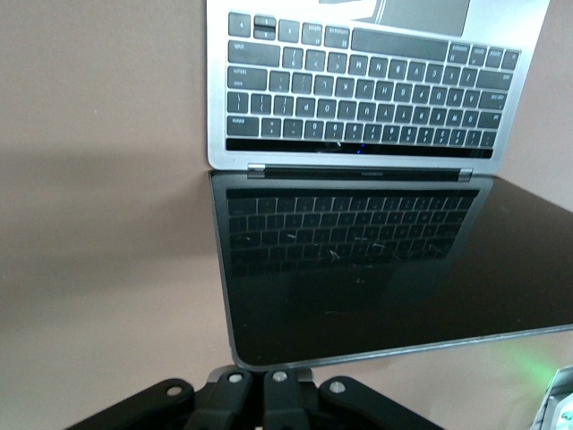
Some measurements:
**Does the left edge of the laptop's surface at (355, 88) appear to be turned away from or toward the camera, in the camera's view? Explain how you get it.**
Normal (right, down, forward): (0.25, 0.36, -0.90)
Result: Toward the camera

